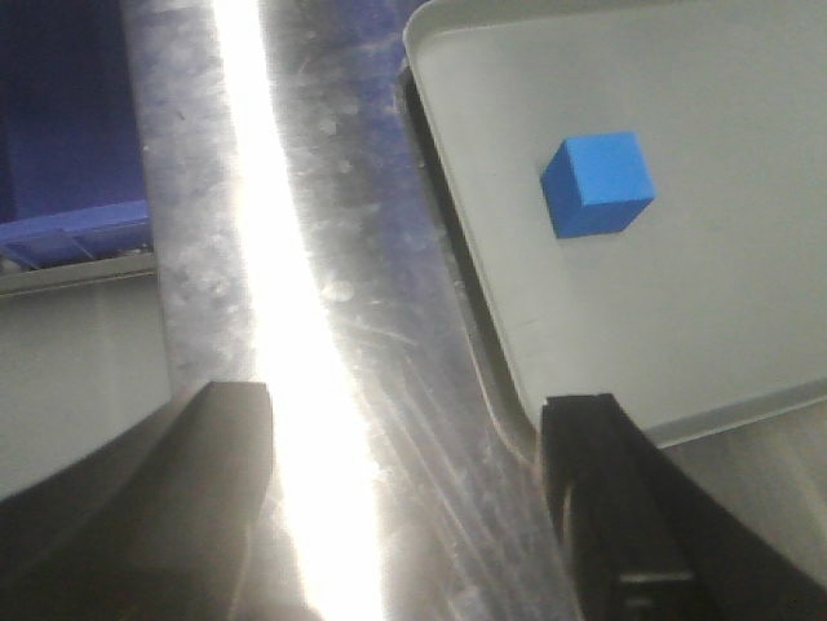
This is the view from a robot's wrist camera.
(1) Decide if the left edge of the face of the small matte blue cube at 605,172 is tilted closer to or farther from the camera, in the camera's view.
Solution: closer
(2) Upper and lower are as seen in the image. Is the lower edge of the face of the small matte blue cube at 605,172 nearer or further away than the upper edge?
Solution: nearer
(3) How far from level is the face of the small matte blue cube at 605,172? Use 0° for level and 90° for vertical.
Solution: 2°
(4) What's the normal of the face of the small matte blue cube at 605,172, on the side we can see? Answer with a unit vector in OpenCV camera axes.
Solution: x=0.09, y=-0.34, z=-0.94
